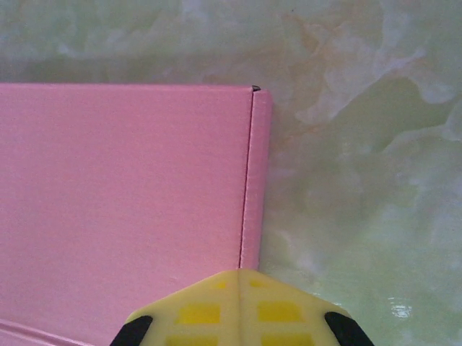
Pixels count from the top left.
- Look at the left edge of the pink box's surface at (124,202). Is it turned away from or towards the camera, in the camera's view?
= away from the camera
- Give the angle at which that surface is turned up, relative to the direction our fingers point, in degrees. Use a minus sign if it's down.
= 20
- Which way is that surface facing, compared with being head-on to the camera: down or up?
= down
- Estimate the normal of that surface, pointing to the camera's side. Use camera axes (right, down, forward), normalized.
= x=-0.27, y=0.09, z=-0.96
